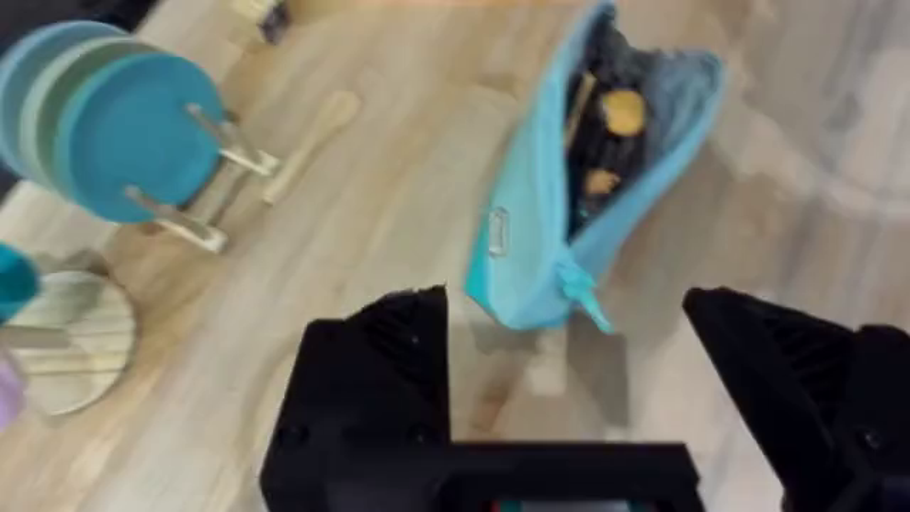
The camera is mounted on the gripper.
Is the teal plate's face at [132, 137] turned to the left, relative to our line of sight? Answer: No
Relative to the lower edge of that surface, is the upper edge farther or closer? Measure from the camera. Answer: Closer
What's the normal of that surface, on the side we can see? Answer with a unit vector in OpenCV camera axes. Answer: (0.86, 0.46, -0.23)
